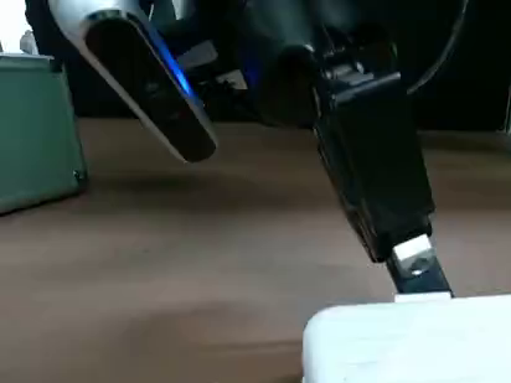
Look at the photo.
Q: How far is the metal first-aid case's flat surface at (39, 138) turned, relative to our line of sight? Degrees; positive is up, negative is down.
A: 0
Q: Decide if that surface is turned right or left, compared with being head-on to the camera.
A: Right.
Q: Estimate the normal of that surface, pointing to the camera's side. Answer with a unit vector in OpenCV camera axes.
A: [0.92, 0.07, -0.40]
